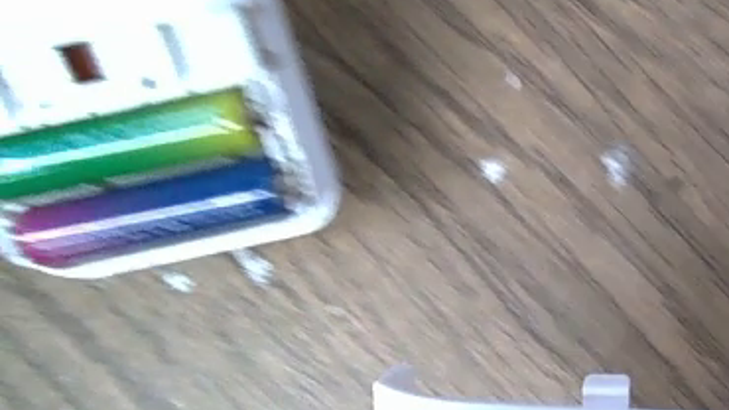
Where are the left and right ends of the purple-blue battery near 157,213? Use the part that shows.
17,246 and 278,184
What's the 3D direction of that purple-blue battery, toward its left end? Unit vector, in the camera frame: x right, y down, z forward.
[-0.93, 0.25, 0.26]
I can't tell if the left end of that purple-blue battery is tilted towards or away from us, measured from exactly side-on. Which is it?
Away.
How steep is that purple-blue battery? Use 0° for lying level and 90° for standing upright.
8 deg.
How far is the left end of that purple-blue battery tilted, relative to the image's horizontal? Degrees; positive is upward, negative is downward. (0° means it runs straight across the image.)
-13
